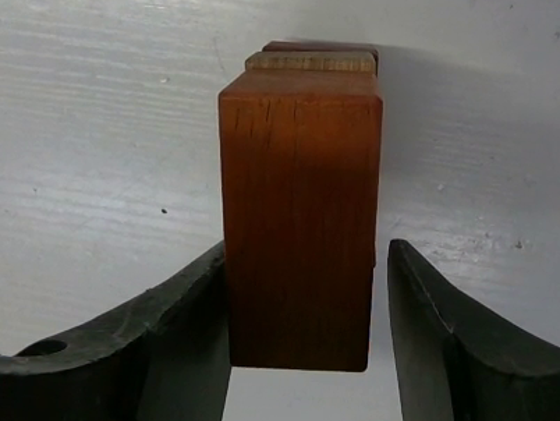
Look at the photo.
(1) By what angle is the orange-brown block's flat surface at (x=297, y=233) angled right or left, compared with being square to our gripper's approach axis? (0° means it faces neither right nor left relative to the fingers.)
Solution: left by 3°
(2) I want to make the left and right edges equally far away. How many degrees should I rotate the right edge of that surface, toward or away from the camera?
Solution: turn it away from the camera by 7°
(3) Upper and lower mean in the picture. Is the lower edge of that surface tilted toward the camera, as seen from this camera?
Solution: no
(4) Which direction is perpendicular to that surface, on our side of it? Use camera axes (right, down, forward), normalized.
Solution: x=-0.15, y=0.37, z=-0.92
